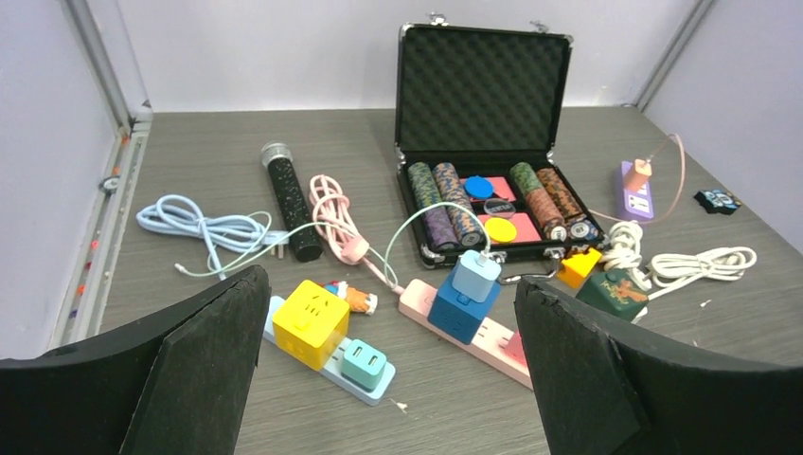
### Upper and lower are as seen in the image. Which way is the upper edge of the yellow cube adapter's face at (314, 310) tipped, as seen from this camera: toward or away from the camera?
Away

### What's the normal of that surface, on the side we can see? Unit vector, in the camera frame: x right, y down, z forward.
[0.15, -0.66, -0.74]

